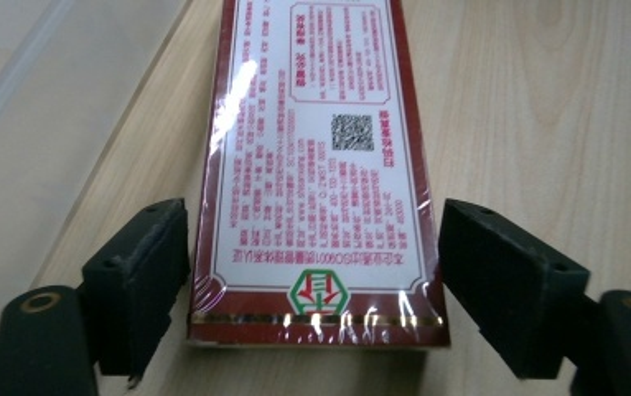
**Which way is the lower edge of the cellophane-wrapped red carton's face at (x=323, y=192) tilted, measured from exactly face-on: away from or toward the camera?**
toward the camera

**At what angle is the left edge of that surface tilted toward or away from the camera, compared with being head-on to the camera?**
8° toward the camera

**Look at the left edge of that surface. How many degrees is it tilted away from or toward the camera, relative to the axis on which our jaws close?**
1° toward the camera

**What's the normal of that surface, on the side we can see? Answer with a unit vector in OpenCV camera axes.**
[0.11, -0.36, -0.93]

